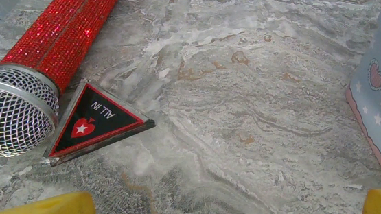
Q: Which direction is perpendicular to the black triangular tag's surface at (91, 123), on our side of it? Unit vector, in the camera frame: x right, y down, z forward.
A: x=-0.11, y=-0.57, z=-0.81
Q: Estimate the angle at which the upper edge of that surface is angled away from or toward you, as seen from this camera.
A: 35 degrees away
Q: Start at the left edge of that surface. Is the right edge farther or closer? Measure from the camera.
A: closer
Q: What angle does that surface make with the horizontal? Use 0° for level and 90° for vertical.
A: 2 degrees
